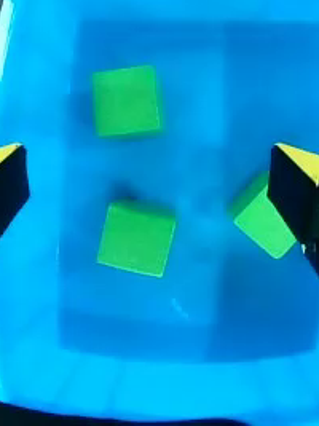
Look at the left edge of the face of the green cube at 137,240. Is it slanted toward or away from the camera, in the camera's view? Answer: Away.
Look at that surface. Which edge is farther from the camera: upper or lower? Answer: Lower.
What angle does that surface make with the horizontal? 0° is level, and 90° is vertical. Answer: 2°.
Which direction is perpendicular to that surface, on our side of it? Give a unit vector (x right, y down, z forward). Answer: (-0.09, 0.19, -0.98)
